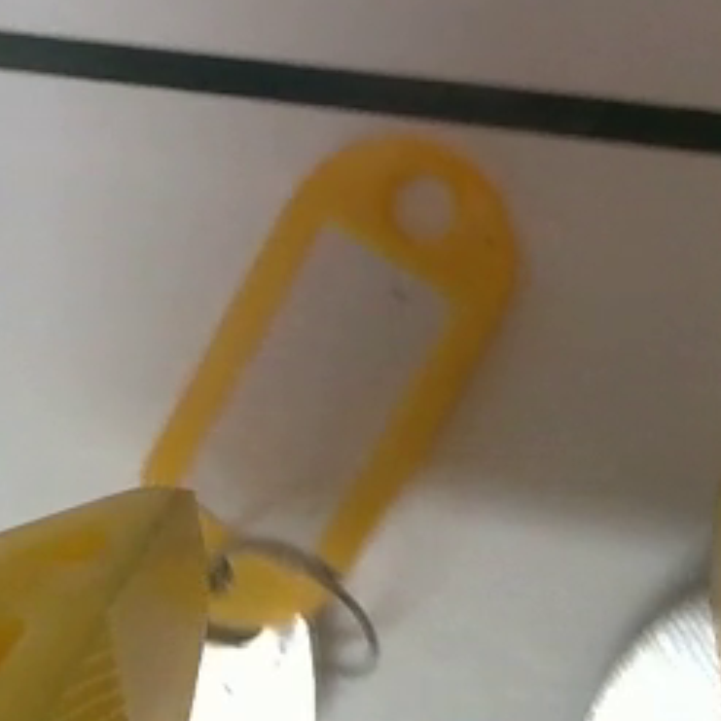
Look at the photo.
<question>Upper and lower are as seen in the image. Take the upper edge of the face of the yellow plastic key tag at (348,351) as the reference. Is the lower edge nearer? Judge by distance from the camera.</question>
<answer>no</answer>
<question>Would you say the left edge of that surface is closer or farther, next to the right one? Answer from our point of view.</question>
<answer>farther</answer>
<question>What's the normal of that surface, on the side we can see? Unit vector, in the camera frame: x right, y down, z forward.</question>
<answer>(-0.27, 0.22, -0.94)</answer>
